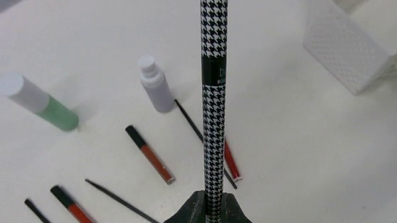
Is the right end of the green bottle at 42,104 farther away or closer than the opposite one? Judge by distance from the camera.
farther away
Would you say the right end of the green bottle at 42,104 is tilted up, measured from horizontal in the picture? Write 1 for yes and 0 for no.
0
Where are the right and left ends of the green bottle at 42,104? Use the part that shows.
75,127 and 2,77
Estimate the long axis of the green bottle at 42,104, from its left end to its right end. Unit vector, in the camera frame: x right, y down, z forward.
[0.12, 0.42, 0.90]
